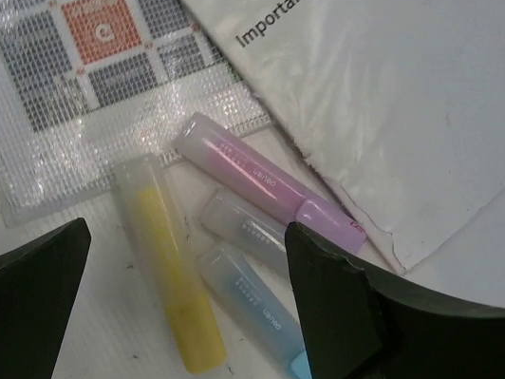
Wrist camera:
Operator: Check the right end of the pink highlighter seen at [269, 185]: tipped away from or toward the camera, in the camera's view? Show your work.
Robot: Ends: right [361, 247]; left [182, 128]
Axis, left to right (right, down, forward): x=0.82, y=0.54, z=0.18
Result: Away from the camera.
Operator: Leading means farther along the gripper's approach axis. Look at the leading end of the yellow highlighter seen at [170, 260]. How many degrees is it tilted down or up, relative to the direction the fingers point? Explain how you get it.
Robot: Ends: upper [134, 159]; lower [210, 369]
Axis, lower to upper (right, down, forward): x=-0.34, y=-0.94, z=-0.03
Fingers: x=-0.08, y=-0.78, z=0.63
Result: Up by 38°.
